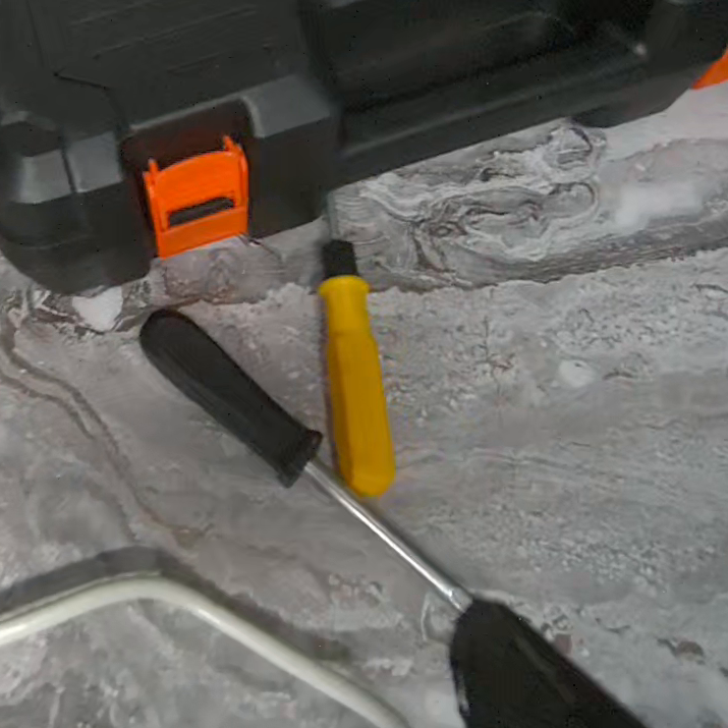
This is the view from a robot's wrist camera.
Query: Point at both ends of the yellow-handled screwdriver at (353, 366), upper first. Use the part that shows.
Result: (339, 242) and (368, 498)
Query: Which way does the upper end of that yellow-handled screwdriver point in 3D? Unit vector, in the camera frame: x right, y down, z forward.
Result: [-0.10, -0.92, 0.39]
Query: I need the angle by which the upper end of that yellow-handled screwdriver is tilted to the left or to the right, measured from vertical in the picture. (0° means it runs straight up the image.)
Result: Left by 7°.
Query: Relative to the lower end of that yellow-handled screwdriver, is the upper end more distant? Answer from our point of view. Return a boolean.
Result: True
